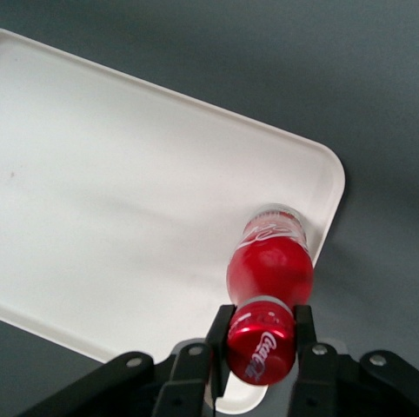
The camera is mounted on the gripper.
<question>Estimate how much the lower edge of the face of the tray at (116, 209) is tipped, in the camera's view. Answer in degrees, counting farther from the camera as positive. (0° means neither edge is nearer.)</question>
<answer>3</answer>
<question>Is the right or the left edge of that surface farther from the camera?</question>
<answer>The left edge.</answer>
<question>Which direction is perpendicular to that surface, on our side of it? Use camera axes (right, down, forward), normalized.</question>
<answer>(-0.28, 0.04, -0.96)</answer>
